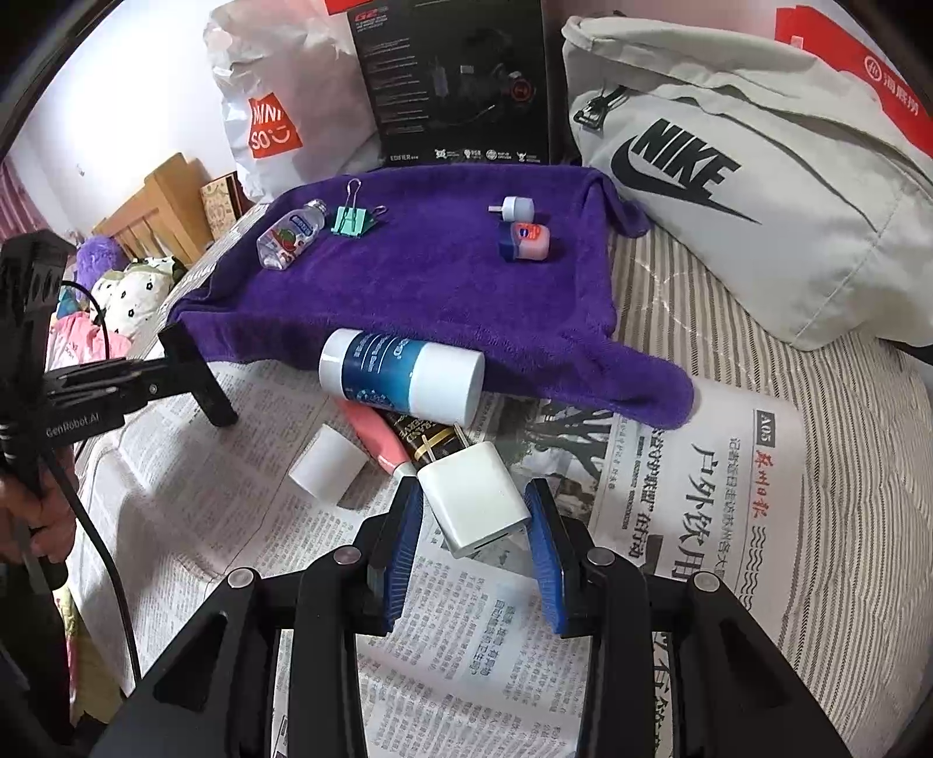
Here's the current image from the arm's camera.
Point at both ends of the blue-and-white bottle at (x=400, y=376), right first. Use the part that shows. (x=481, y=393) and (x=319, y=359)
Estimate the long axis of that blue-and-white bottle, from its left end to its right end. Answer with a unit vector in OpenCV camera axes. (0.96, 0.20, -0.19)
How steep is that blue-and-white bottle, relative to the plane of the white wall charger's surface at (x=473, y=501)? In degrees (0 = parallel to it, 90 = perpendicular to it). 2 degrees.
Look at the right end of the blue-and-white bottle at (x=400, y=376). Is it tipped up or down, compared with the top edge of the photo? Down.
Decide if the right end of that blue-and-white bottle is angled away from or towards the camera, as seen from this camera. Towards.
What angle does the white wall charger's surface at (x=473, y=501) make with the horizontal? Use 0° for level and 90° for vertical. 5 degrees.
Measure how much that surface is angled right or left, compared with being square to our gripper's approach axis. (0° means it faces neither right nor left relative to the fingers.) Left by 6 degrees.
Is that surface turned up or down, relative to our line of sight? Up.
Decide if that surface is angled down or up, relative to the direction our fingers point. Up.
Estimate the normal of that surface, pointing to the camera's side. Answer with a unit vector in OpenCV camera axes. (-0.09, -0.51, -0.86)
